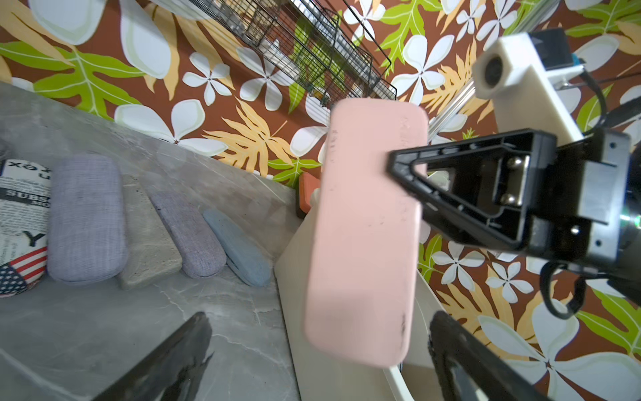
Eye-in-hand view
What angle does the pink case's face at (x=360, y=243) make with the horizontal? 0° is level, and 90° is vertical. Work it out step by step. Normal (right, down, forward): (-0.09, -0.17, -0.98)
Up: (0.60, -0.70, -0.39)
Result: 63 deg
